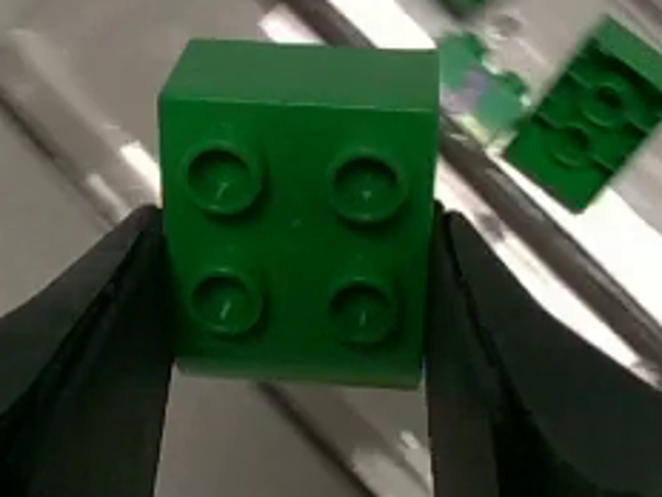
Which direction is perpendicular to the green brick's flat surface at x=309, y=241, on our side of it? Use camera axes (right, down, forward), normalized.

[-0.05, 0.43, -0.90]

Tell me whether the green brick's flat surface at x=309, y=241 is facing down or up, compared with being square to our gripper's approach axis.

Up

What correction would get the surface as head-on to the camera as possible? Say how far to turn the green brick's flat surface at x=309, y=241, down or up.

Turn it 25° up

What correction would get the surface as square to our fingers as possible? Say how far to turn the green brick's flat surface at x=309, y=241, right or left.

Turn it 2° right

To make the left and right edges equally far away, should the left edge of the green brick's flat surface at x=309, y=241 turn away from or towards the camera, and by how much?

Turn it 5° towards the camera

